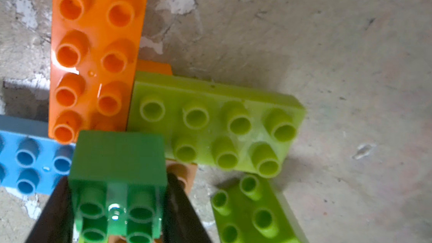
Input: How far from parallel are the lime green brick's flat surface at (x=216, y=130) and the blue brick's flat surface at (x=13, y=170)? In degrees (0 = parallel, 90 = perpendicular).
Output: 4 degrees
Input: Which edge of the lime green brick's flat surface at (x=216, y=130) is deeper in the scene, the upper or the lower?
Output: the lower edge
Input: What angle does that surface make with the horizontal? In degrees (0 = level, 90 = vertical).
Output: 6 degrees
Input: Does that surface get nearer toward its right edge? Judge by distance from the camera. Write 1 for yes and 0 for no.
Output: 0
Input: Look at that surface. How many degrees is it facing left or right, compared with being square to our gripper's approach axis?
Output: 1 degree left
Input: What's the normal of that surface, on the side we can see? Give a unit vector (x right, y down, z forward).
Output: [0.29, 0.54, -0.79]
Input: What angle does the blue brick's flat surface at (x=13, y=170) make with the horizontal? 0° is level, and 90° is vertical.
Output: 3 degrees
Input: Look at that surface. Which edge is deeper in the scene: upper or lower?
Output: the lower edge
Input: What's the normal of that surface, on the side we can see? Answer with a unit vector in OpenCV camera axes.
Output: [0.23, 0.57, -0.79]
